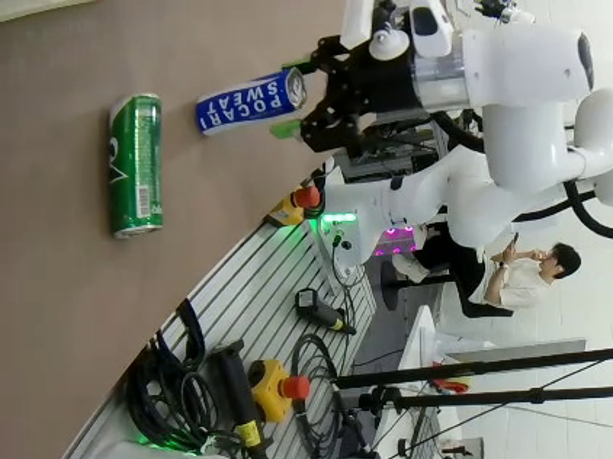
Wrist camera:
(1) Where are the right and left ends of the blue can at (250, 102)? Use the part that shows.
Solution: (305, 87) and (196, 120)
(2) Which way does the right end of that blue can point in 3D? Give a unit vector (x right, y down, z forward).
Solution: (0.87, -0.12, -0.47)
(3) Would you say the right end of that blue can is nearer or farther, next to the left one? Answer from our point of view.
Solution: Nearer.
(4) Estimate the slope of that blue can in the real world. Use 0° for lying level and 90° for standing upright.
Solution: 88°.
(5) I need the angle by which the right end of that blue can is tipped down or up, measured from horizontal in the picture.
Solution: 17° up.
